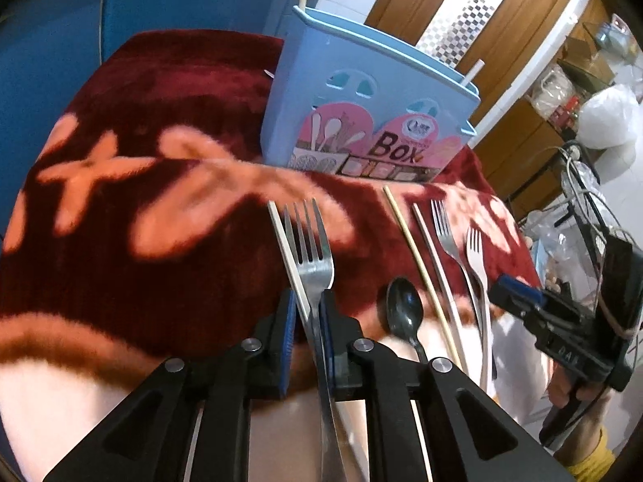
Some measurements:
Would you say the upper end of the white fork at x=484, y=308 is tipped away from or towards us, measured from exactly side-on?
away

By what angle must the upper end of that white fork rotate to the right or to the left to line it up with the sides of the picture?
turn it right by 6°

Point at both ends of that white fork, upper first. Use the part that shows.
x=470, y=226 and x=487, y=391

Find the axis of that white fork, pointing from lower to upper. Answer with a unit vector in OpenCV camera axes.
(0.12, -0.84, 0.53)

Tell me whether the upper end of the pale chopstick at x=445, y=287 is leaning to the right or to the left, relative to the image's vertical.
left

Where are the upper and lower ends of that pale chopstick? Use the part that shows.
x=414, y=203 and x=467, y=374

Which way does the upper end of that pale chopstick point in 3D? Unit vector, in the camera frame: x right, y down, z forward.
(-0.20, -0.89, 0.41)

